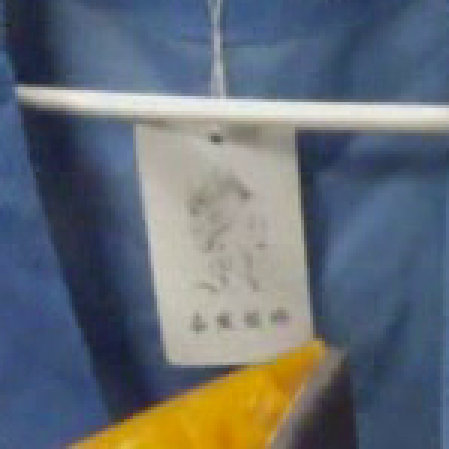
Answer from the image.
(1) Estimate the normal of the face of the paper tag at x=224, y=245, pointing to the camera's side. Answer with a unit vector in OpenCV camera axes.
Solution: [-0.08, 0.31, -0.95]
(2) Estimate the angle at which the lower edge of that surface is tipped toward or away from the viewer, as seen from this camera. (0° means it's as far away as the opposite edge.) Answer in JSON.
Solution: {"direction": "away", "degrees": 19}
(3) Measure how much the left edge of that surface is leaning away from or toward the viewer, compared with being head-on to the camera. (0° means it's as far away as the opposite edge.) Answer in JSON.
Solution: {"direction": "away", "degrees": 5}
